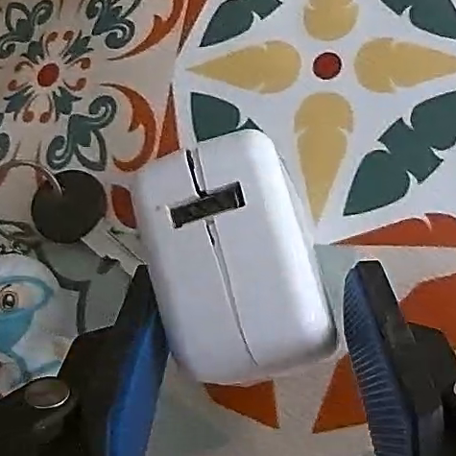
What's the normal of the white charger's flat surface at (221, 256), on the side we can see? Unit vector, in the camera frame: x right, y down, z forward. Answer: (-0.19, -0.21, -0.96)
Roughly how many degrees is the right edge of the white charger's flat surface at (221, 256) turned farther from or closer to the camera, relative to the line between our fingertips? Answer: Closer by 9°.
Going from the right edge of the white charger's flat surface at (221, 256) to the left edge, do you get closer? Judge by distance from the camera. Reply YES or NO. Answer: NO
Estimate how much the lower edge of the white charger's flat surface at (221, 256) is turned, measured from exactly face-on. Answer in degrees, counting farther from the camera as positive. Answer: -10
